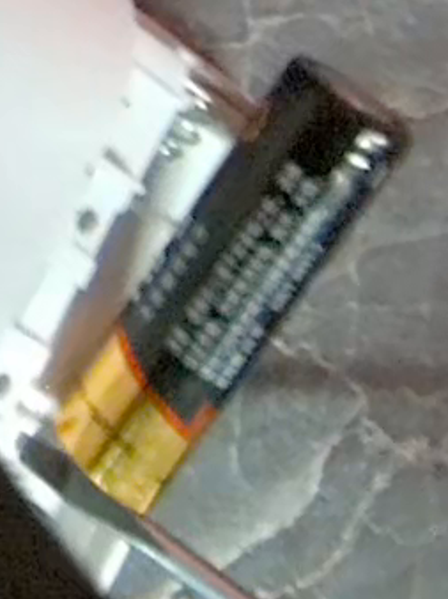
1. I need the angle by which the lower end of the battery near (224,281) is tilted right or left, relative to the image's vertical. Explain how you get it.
Ends: lower (97,484); upper (349,84)
Result: Left by 32 degrees
